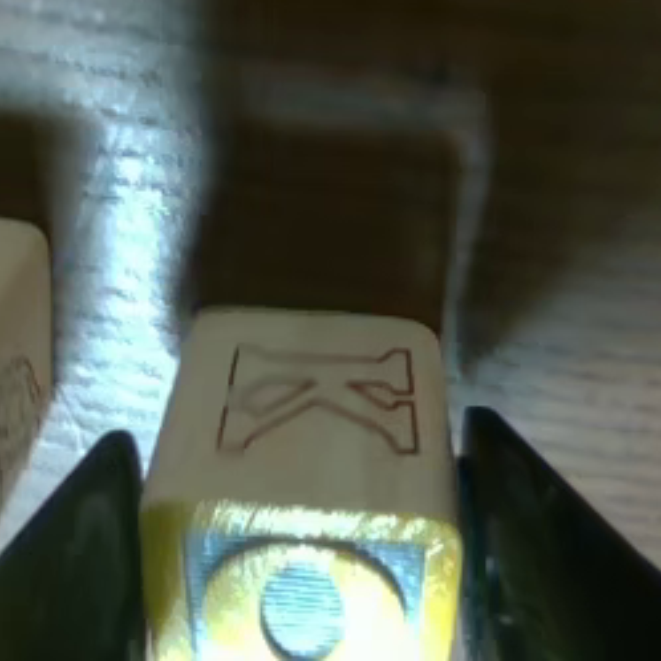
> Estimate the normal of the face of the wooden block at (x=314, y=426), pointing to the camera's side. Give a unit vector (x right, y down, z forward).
x=0.06, y=-0.77, z=-0.64
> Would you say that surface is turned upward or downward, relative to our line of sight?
Upward.
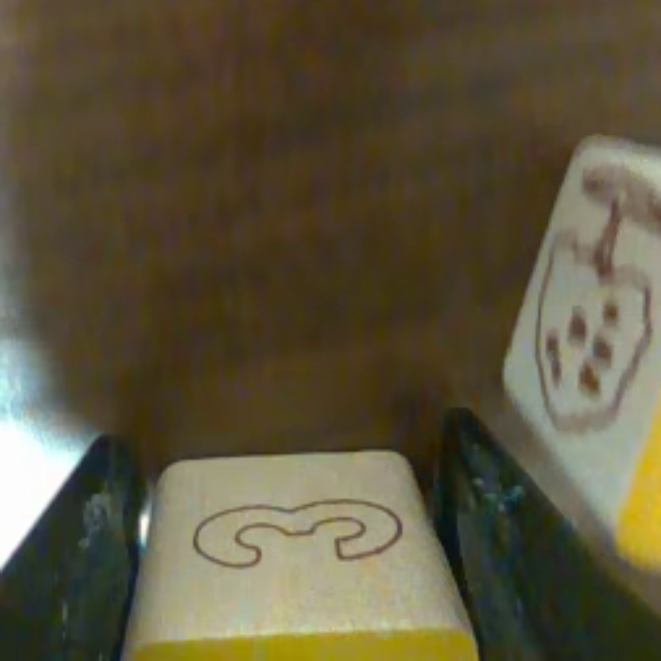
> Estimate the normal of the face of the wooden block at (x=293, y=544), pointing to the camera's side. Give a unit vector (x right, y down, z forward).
x=0.01, y=-0.94, z=-0.34
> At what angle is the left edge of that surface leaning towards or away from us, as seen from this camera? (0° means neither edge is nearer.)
0 degrees.
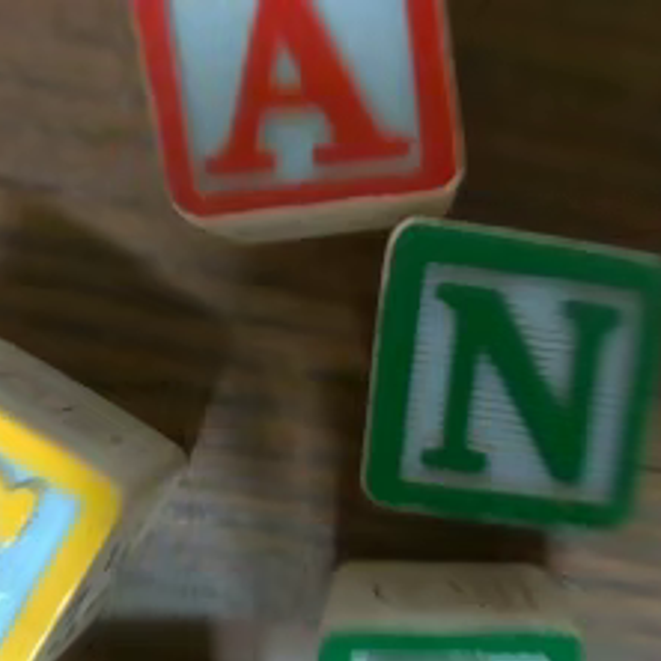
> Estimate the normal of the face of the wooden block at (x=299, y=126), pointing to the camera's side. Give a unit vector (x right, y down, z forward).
x=-0.08, y=0.01, z=-1.00
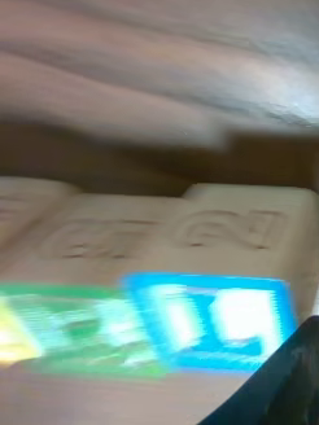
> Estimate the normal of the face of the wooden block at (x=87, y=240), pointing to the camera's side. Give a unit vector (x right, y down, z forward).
x=-0.30, y=-0.76, z=-0.58
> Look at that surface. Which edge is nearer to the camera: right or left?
The right edge.
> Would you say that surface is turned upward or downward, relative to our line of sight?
Upward.
